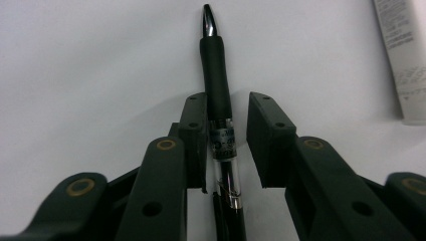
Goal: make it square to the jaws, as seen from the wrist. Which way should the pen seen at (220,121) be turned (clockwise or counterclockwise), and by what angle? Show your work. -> Ends: upper (207,4); lower (233,240)
Axis, lower to upper (right, down, forward): [-0.11, -0.99, -0.03]
Fingers: [0.00, -0.30, 0.95]
Result: turn it clockwise by 7°
